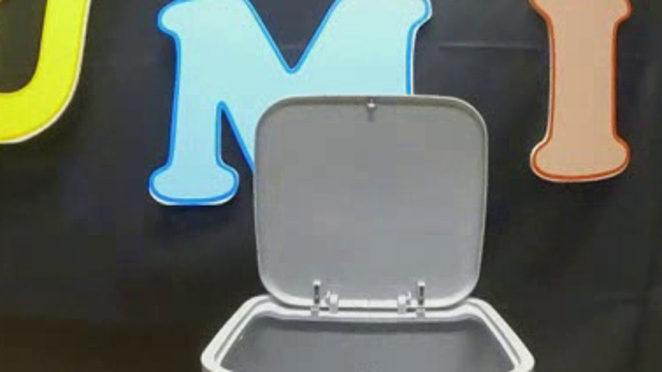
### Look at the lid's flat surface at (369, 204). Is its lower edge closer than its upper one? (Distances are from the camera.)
No

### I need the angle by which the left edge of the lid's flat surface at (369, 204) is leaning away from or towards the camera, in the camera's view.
Away from the camera by 1°

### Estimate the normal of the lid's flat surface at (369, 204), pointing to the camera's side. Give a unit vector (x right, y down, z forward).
x=-0.08, y=0.17, z=-0.98

